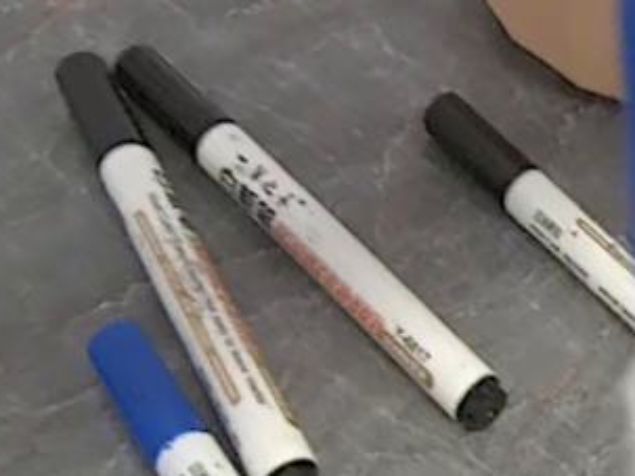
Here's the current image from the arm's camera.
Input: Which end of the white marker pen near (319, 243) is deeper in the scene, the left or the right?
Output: The left end.
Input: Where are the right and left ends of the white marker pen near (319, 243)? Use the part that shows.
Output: (496, 417) and (125, 52)
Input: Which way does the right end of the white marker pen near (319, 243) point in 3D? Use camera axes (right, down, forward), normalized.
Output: x=0.62, y=0.59, z=-0.52
